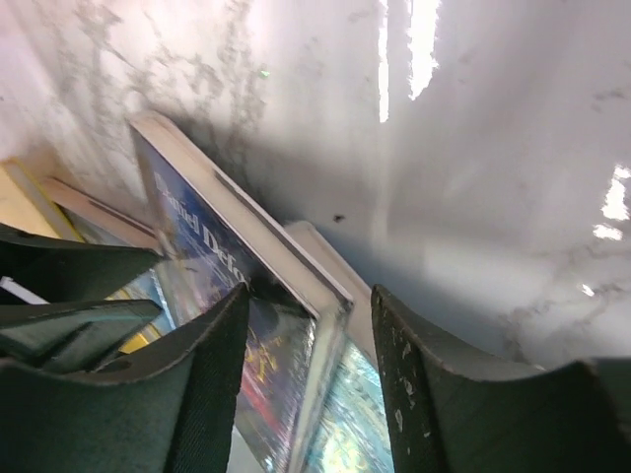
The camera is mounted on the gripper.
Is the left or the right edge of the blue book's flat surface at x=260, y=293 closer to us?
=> Right.
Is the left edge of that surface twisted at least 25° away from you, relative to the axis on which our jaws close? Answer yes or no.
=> Yes.
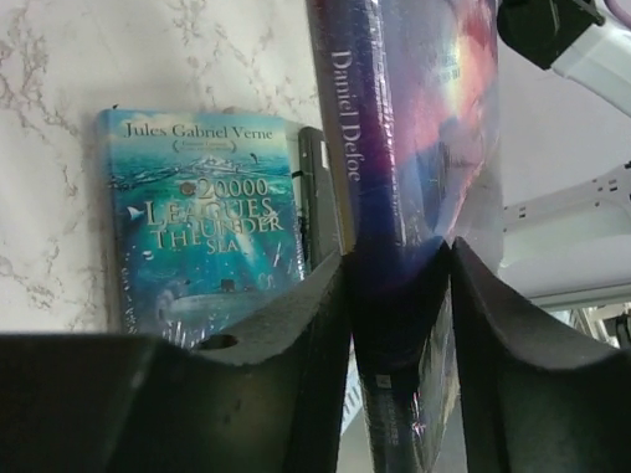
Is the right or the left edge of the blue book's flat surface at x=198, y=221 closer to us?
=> Left.
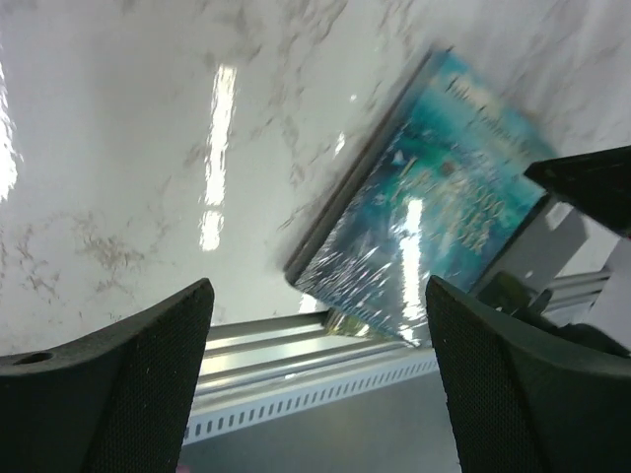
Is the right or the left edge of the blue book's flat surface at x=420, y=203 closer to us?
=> Left.
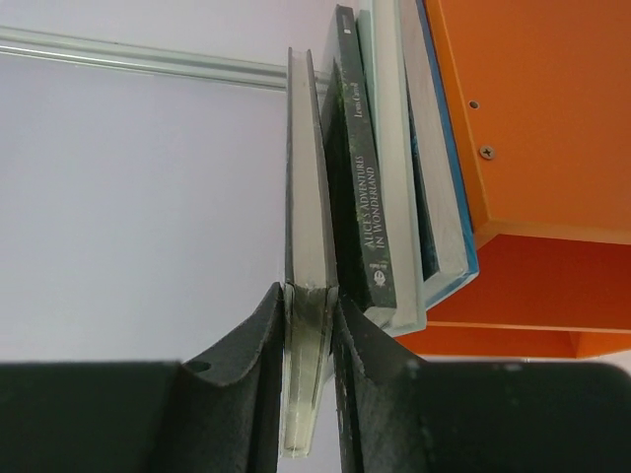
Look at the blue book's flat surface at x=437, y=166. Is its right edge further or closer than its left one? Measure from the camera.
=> Further.
